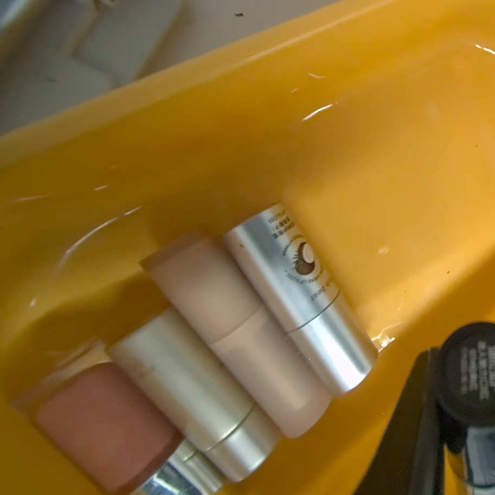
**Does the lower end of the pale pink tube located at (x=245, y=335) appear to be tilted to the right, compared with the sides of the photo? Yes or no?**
Yes

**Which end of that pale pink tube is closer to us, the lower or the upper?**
Upper

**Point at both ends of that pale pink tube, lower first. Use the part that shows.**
(x=313, y=425) and (x=175, y=241)

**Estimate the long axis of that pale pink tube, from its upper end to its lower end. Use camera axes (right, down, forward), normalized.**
(0.54, 0.83, 0.10)

